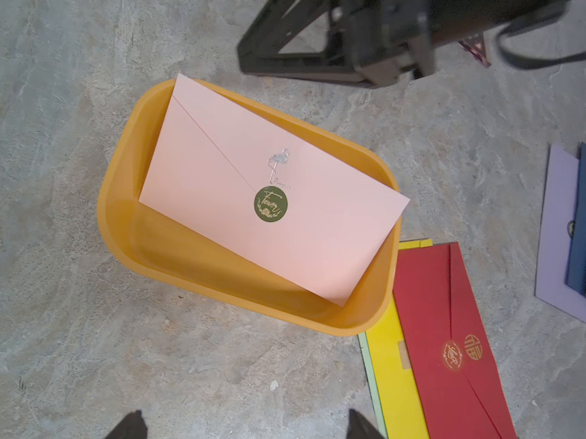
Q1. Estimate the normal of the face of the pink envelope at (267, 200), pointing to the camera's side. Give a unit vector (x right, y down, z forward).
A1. (0.05, 0.22, -0.97)

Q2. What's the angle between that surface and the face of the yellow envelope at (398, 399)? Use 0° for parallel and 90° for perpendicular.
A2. 35 deg

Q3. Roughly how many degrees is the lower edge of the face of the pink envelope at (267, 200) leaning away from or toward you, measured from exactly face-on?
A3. away from me by 9 deg

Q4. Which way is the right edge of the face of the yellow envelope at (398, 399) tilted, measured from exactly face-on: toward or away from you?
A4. away from me

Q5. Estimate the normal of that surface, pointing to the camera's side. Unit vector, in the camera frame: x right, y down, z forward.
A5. (0.35, -0.30, -0.89)

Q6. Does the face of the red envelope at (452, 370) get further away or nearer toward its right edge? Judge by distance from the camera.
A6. further away

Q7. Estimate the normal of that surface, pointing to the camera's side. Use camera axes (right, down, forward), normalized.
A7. (0.37, -0.32, -0.87)

